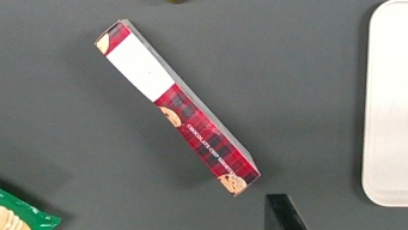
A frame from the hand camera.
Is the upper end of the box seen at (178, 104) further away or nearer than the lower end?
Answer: nearer
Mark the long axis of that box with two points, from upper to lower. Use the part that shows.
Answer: (109, 28) and (250, 184)
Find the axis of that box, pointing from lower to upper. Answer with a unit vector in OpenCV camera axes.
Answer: x=-0.66, y=-0.72, z=-0.20
